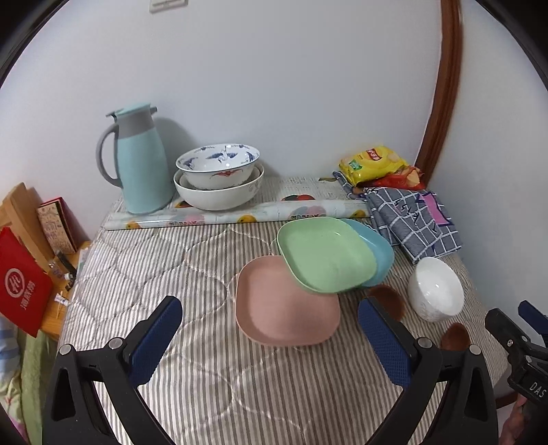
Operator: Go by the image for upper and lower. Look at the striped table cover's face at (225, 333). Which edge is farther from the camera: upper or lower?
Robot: The upper edge
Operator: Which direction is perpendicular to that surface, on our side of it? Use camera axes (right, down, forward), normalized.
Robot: x=0.07, y=-0.75, z=-0.65
